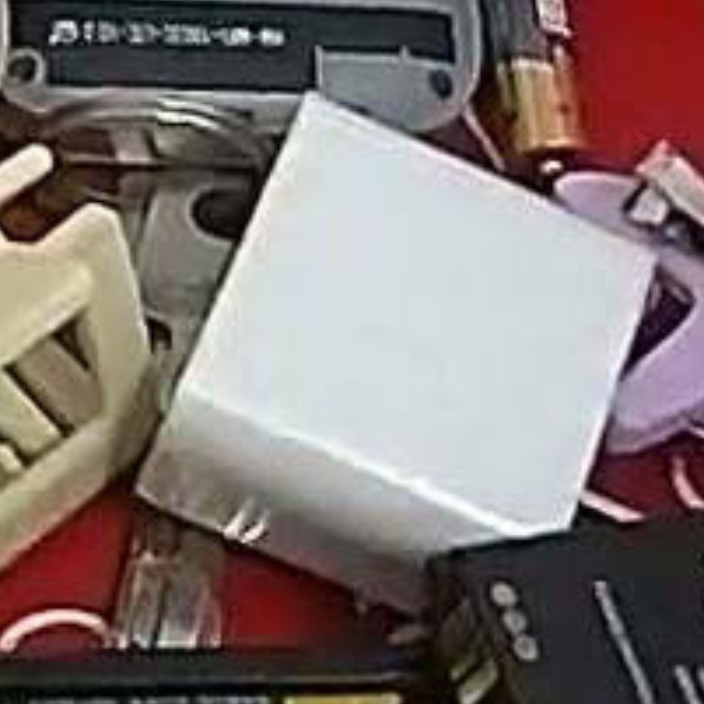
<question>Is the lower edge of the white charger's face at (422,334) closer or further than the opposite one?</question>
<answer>Closer.</answer>
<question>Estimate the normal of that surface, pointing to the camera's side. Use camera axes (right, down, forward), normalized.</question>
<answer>(0.21, -0.42, -0.88)</answer>
